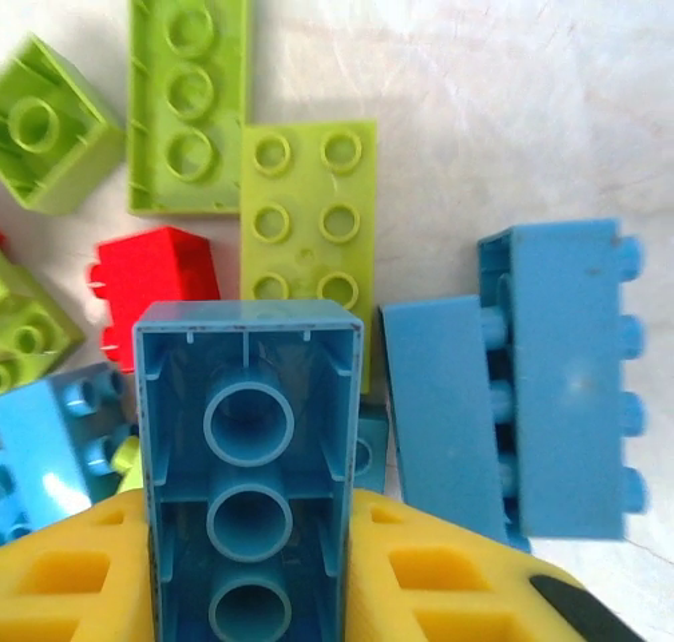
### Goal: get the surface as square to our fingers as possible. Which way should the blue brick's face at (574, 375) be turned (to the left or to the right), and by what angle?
turn it to the right by 12 deg

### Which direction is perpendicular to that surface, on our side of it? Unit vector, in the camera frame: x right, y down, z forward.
x=-0.03, y=0.06, z=-1.00

